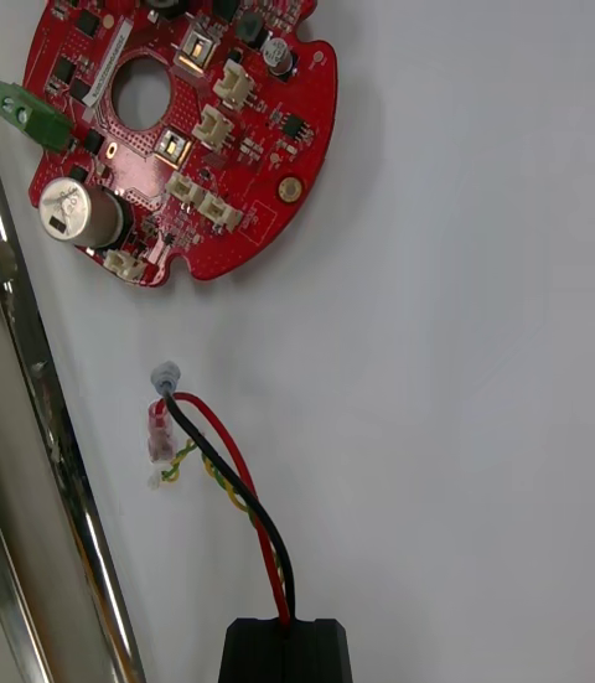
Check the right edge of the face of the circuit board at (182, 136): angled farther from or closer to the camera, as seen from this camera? Closer to the camera
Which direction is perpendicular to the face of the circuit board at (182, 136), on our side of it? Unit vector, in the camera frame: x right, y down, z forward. x=-0.24, y=0.06, z=-0.97
